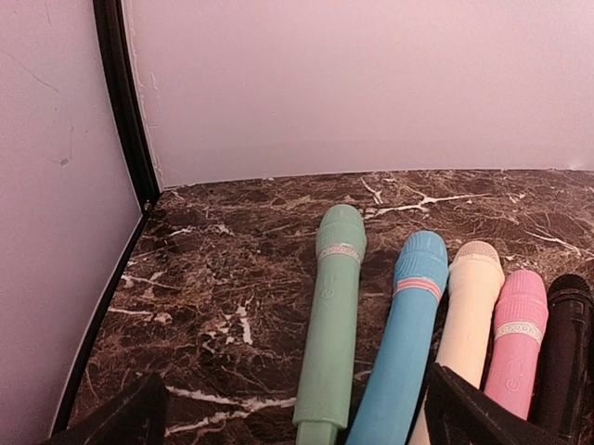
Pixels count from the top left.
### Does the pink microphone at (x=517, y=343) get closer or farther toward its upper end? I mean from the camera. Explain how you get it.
Ends: upper (x=522, y=270); lower (x=503, y=416)
Axis, lower to upper (right, down, forward): [0.49, -0.61, 0.62]
Result: farther

